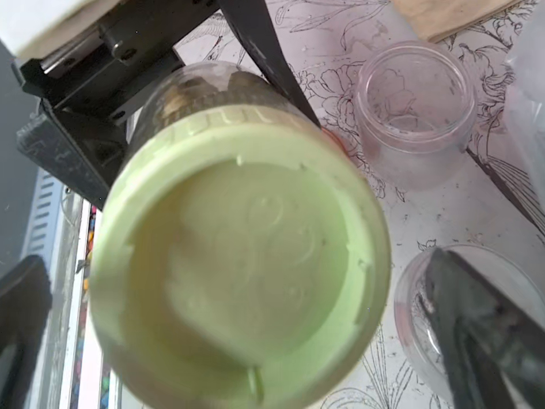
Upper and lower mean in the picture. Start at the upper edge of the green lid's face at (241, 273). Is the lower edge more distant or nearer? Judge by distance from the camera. more distant
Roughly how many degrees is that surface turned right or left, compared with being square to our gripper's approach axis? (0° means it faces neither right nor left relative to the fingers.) 5 degrees right
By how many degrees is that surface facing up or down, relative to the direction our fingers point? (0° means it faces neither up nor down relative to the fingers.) 19 degrees up
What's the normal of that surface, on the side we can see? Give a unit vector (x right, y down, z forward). [0.16, 0.45, -0.88]
